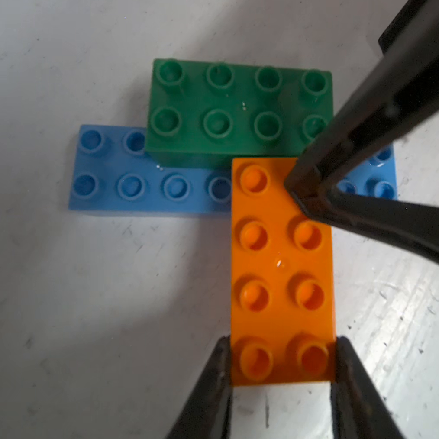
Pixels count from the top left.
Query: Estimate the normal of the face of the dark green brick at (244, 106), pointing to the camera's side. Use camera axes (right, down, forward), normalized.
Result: [-0.11, -0.07, -0.99]
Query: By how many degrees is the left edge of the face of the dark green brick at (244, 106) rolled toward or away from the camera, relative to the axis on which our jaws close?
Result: Toward the camera by 6 degrees.
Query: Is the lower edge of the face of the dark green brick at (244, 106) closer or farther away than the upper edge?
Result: Closer.
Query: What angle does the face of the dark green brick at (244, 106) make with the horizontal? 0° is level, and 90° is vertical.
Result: 2 degrees.
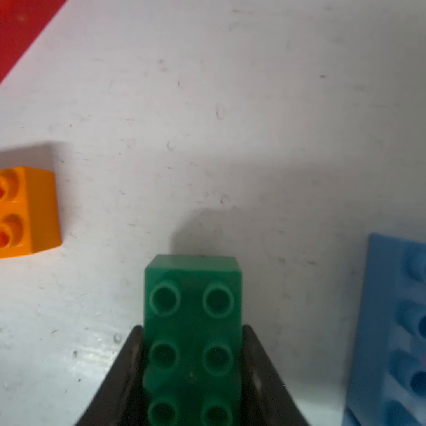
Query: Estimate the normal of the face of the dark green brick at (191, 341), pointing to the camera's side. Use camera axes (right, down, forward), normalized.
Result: [0.07, -0.01, -1.00]
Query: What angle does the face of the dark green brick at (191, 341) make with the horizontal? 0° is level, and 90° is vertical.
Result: 5 degrees.
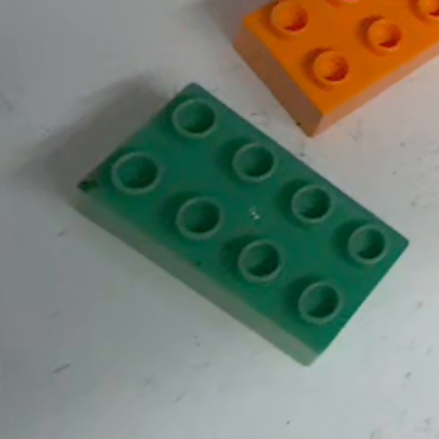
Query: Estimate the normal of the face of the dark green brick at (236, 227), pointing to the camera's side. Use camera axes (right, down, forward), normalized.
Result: [0.08, -0.25, -0.96]
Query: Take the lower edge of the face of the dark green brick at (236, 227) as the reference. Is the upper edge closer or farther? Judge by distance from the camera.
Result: Farther.
